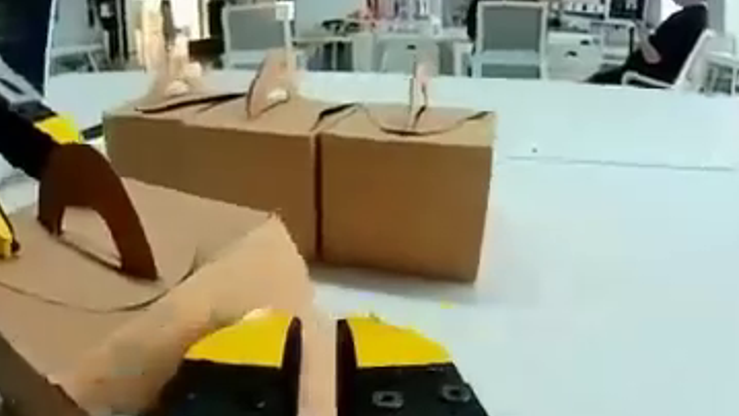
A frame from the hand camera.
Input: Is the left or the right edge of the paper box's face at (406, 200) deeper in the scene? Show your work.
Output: Normal (right, down, forward): [-0.27, 0.40, -0.88]
Result: Left.
